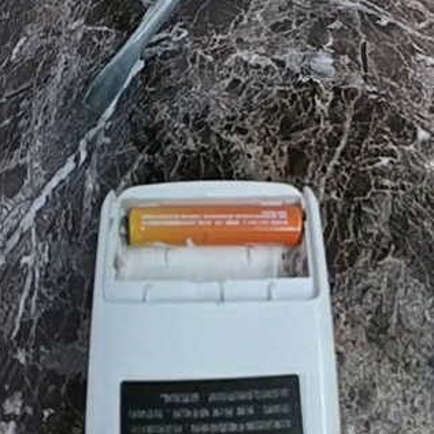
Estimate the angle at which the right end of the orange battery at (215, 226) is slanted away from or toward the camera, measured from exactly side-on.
2° toward
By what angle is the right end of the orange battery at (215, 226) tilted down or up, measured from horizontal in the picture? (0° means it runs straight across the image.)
0°
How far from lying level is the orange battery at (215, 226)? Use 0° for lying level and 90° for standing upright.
7°
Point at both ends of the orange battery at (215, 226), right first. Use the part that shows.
(303, 226) and (127, 227)
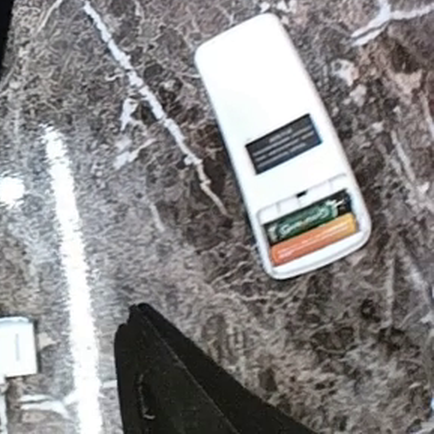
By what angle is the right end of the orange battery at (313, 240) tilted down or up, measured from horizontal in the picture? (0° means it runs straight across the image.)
23° up
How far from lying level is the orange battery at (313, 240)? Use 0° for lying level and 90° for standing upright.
1°
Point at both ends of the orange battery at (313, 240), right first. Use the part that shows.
(356, 221) and (271, 257)
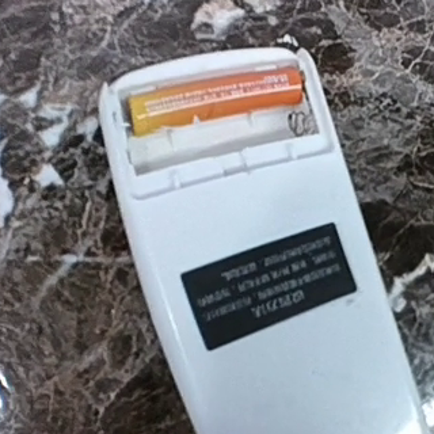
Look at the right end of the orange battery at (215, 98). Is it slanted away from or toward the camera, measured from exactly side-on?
Away
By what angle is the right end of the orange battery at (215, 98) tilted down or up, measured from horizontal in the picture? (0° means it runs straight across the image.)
9° up
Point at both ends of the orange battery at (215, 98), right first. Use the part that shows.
(302, 87) and (129, 115)
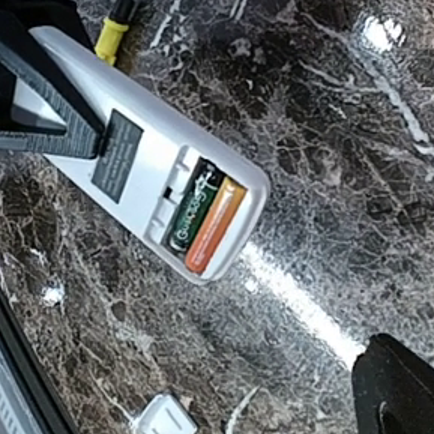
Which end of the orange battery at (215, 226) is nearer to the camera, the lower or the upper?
Upper
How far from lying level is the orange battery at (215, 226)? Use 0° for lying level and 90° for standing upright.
7°
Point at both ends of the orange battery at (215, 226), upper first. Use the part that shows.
(237, 181) and (192, 271)
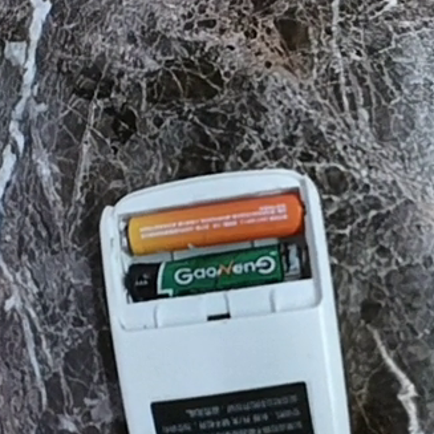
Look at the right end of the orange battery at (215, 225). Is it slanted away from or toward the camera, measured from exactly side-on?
Toward
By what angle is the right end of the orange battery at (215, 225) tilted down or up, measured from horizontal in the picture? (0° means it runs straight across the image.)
9° up
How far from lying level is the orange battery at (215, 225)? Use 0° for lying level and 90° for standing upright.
2°
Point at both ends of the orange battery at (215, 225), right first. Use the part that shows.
(303, 212) and (128, 238)
